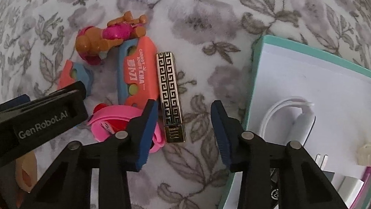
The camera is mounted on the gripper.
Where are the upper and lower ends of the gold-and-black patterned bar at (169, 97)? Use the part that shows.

(165, 51) and (175, 143)

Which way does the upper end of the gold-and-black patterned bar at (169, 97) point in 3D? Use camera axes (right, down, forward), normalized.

x=-0.12, y=-0.99, z=0.08

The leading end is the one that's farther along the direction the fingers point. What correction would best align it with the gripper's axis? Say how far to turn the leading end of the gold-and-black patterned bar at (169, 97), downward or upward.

turn it 55 deg down

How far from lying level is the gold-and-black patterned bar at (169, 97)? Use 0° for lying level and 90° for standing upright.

0 deg

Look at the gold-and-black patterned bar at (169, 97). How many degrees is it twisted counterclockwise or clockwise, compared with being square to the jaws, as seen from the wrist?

9 deg CCW

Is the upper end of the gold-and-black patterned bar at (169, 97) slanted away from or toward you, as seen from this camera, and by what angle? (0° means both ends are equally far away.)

8 deg away

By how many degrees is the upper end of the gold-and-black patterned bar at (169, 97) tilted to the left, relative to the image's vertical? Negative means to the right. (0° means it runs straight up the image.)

6

